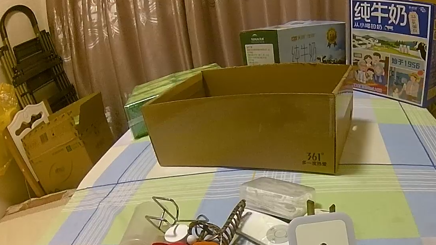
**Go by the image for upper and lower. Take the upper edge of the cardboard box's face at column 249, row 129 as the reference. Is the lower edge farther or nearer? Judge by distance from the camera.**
Farther

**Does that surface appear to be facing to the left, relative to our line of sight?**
Yes

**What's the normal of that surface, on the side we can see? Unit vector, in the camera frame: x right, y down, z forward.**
x=-0.45, y=0.42, z=-0.79

